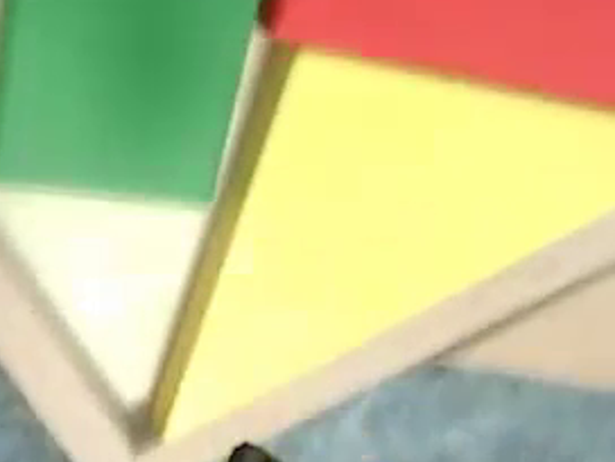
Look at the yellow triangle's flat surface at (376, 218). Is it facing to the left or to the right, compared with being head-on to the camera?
To the right

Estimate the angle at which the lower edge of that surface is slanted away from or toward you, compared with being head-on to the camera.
24 degrees away from me

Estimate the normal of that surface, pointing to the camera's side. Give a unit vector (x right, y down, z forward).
[0.33, 0.39, -0.86]

